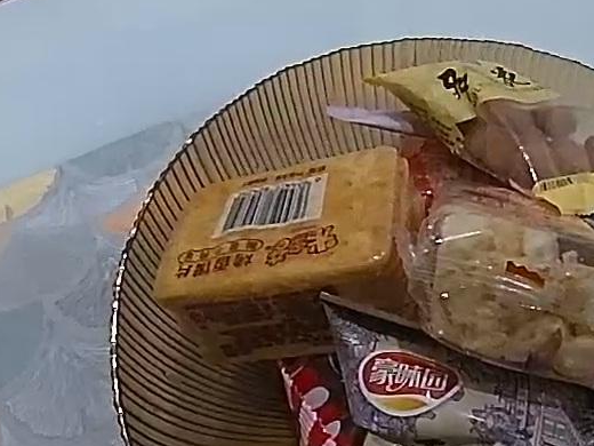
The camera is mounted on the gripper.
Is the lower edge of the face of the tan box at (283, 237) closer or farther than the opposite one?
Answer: closer
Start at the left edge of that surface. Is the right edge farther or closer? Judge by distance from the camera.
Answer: closer
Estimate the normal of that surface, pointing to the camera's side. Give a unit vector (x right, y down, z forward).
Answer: (-0.36, -0.72, -0.59)
